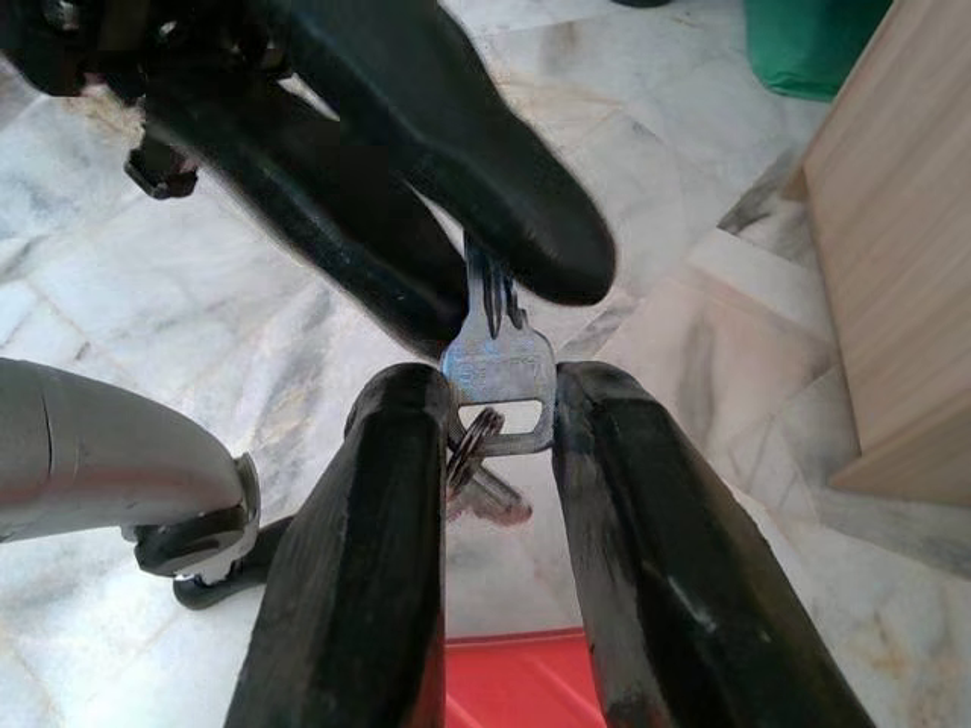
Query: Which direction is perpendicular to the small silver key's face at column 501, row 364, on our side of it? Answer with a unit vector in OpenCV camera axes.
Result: x=0.11, y=-0.26, z=-0.96
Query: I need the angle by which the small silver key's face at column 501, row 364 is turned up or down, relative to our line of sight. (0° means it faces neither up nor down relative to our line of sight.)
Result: up by 15°
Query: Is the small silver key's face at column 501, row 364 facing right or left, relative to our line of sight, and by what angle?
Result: right by 8°
